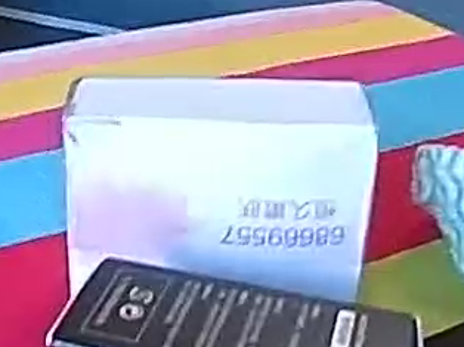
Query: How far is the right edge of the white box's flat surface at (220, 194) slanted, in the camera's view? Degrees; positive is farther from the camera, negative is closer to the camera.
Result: -1
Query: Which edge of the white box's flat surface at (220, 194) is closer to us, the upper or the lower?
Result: upper
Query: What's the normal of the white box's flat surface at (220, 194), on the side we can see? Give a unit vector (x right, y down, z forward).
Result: (0.00, 0.45, -0.89)
